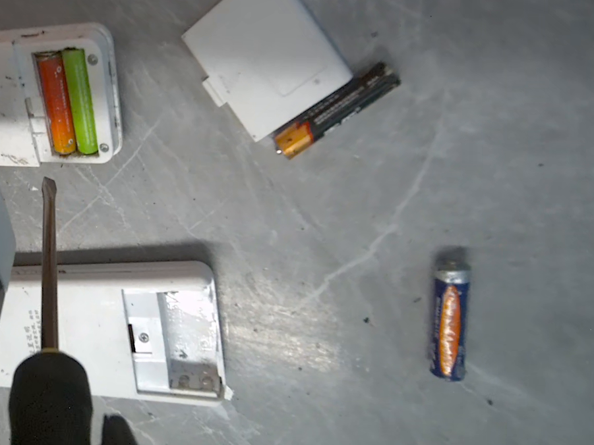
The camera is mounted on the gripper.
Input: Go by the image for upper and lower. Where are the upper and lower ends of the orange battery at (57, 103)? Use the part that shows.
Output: (48, 50) and (66, 155)
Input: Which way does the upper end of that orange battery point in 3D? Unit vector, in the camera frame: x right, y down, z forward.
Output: (0.08, -0.83, -0.55)
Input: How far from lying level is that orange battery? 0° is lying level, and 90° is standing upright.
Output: 15 degrees
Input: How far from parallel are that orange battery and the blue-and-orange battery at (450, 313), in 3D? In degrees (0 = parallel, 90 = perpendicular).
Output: 18 degrees
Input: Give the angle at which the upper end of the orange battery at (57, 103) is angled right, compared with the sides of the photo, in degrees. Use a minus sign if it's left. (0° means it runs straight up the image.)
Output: -10
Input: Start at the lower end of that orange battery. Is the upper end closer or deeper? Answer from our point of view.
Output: closer
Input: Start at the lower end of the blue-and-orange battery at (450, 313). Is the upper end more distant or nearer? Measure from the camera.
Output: nearer
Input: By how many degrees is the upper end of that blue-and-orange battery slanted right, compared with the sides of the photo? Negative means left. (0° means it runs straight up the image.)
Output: 4
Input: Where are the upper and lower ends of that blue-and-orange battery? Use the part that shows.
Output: (454, 249) and (445, 379)
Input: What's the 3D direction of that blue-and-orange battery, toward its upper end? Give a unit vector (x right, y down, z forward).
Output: (0.02, -0.96, -0.27)
